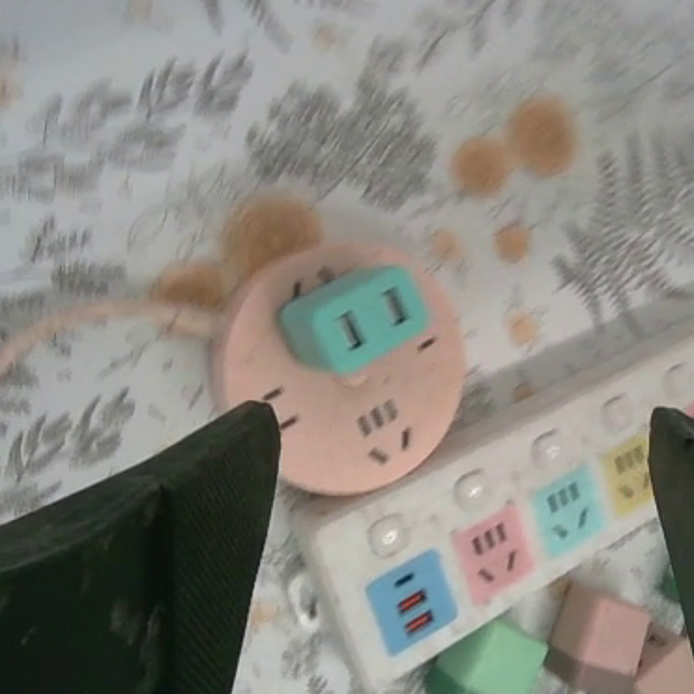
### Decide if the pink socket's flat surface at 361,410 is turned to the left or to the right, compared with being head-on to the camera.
right

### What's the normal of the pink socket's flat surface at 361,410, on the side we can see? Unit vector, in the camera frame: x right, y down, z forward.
x=0.33, y=0.03, z=-0.94

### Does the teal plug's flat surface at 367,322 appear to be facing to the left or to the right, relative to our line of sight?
right

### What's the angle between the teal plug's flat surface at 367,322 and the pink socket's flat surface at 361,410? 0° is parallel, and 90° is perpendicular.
3°

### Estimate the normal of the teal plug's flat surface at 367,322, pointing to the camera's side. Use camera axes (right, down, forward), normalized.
x=0.34, y=0.08, z=-0.94

